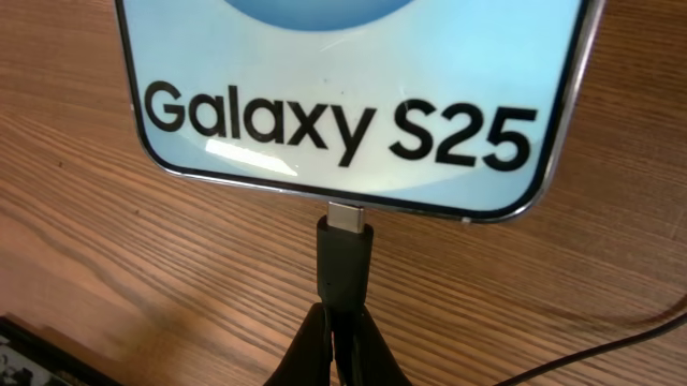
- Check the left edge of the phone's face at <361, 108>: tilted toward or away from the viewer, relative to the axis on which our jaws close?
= away from the viewer
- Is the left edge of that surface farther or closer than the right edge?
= farther
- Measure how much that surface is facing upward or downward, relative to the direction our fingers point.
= upward by 6°
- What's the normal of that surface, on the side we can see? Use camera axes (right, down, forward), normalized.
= [-0.26, 0.31, -0.92]
